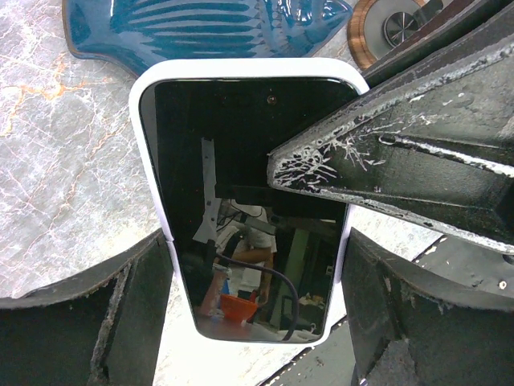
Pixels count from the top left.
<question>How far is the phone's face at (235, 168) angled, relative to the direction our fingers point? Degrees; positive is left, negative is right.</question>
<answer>1</answer>
